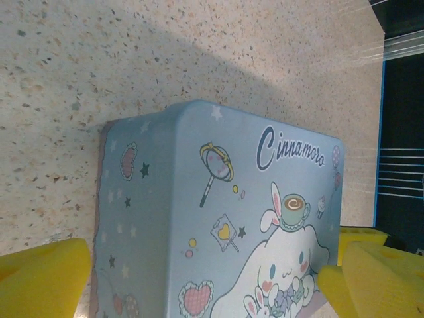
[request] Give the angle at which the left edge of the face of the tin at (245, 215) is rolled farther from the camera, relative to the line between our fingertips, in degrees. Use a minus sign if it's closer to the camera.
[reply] -46
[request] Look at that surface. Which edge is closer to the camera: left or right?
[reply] Left
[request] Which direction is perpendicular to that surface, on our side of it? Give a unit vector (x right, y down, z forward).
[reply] [0.70, 0.05, -0.71]
